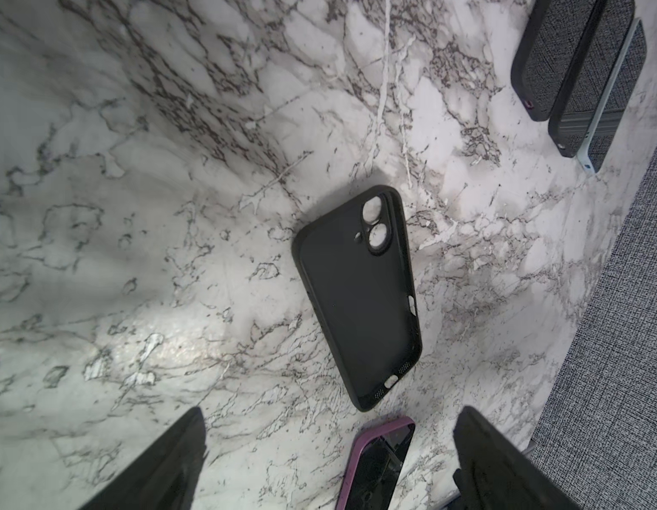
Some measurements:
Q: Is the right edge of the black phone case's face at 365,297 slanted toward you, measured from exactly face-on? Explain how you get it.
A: Normal (right, down, forward): (0.56, 0.27, -0.78)
Result: No
